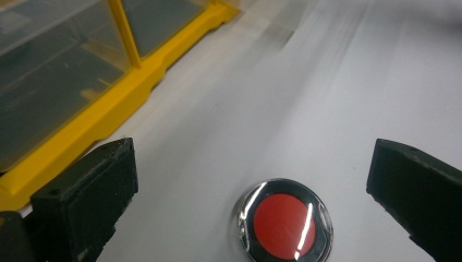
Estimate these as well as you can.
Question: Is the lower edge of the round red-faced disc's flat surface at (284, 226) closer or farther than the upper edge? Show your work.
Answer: Normal (right, down, forward): x=0.05, y=-0.54, z=-0.84
Result: Closer

